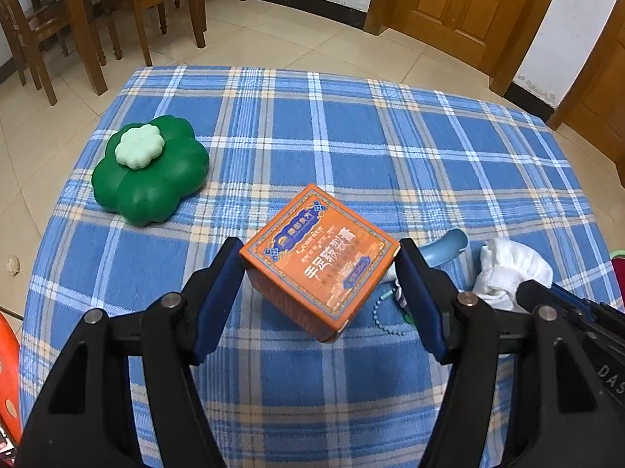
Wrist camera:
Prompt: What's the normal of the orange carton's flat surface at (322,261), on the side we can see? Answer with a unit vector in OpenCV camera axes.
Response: x=0.01, y=-0.43, z=-0.90

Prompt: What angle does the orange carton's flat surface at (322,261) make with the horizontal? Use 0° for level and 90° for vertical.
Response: 5 degrees

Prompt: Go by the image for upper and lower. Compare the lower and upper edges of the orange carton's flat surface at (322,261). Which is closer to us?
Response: the lower edge

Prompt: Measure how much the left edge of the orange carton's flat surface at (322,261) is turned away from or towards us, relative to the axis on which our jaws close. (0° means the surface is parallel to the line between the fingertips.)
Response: 2 degrees towards us

